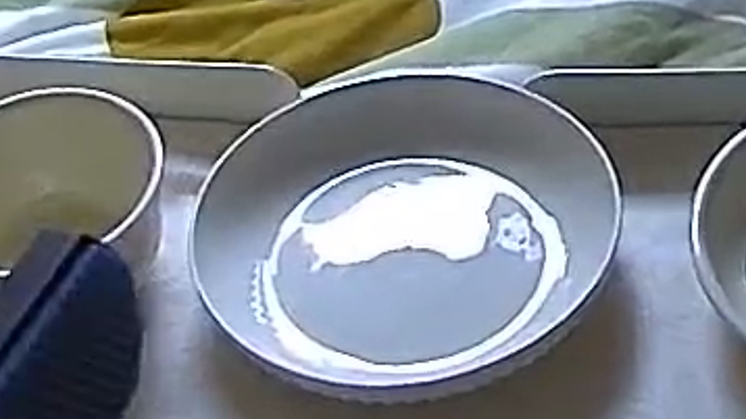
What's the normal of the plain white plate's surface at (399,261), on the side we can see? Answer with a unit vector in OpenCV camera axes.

[-0.14, -0.68, -0.72]

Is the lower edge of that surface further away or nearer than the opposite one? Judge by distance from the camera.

Nearer

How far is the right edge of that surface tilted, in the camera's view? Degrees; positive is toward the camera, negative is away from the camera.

10

